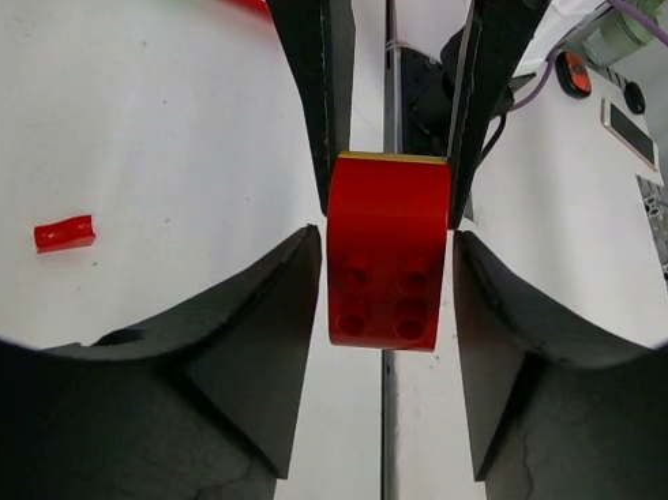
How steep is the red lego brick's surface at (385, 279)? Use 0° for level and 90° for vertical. 68°
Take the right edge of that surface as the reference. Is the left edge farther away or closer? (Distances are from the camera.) farther away
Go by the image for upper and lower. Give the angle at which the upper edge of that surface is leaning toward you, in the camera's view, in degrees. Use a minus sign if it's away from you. 36
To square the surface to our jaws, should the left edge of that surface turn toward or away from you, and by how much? turn it 5° toward me
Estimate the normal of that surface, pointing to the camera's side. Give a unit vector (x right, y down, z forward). [-0.21, 0.54, -0.81]
